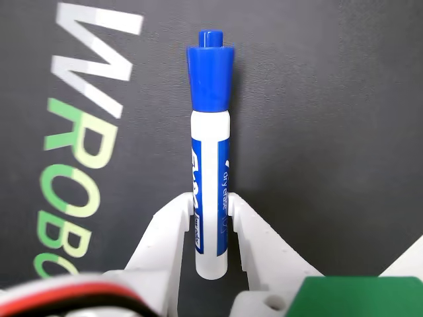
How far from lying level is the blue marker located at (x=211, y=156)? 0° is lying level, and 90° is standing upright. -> 2 degrees.
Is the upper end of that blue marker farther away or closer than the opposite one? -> Closer.
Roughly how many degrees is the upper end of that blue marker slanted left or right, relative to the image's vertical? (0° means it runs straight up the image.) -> 0 degrees.
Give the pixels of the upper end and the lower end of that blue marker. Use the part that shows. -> (x=211, y=30) and (x=212, y=279)
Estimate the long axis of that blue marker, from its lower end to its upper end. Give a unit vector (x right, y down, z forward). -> x=0.00, y=-0.93, z=-0.37
